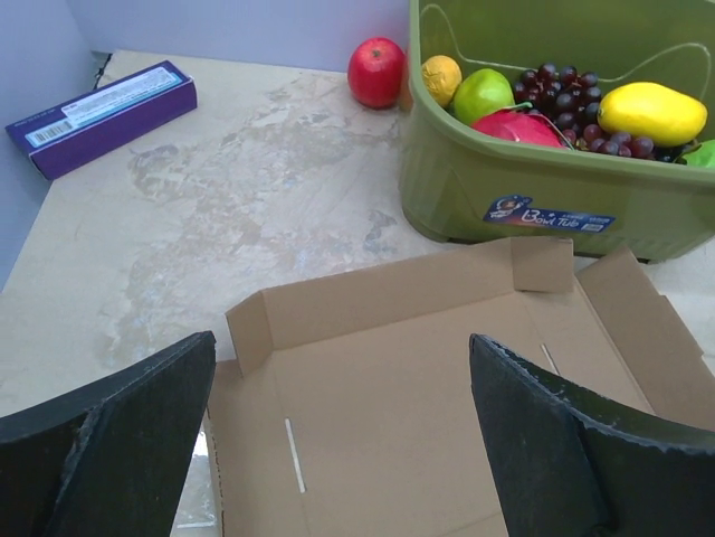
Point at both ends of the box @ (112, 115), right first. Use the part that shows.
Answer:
(190, 77) and (26, 157)
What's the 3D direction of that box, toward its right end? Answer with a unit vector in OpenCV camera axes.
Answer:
(0.68, -0.60, 0.42)
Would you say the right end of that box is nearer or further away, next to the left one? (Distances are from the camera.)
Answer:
further away
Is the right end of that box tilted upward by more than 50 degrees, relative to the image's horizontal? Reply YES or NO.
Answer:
NO
